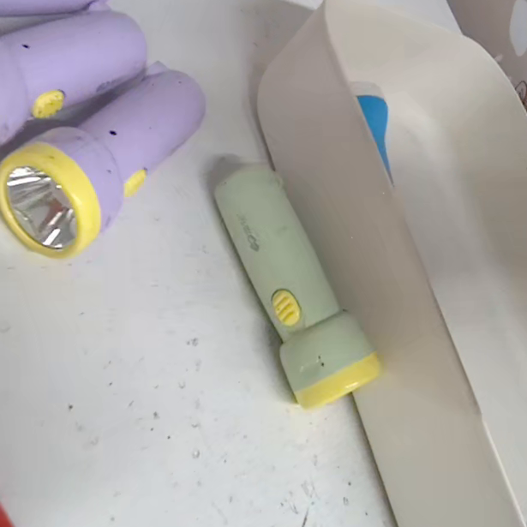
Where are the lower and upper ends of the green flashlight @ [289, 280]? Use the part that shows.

[346, 394] and [236, 171]

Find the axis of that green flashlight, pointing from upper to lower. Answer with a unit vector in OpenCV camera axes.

(0.45, 0.87, -0.19)

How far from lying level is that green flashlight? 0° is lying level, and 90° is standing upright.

5°

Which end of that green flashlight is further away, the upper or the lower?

upper

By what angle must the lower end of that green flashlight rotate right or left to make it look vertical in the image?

turn it 26° left

